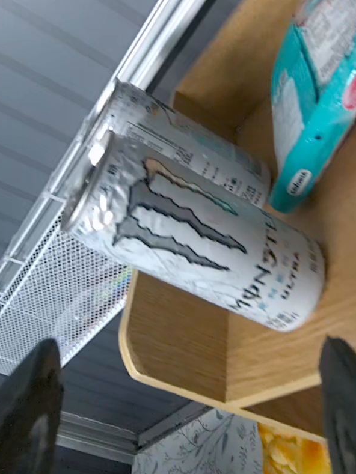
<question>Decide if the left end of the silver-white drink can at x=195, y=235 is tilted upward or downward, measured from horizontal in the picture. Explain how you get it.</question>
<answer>Ends: left x=79, y=177; right x=319, y=297
Result: Up</answer>
